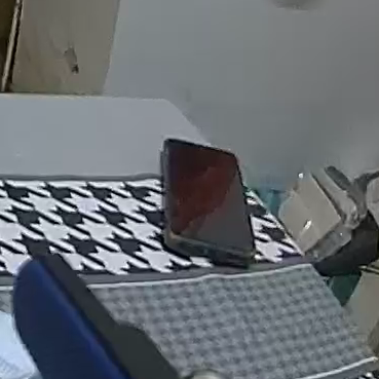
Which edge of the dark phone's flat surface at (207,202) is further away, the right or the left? the right edge
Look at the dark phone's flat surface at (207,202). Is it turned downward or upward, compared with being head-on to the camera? upward
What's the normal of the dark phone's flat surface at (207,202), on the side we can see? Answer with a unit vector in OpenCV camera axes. [0.29, -0.83, -0.47]
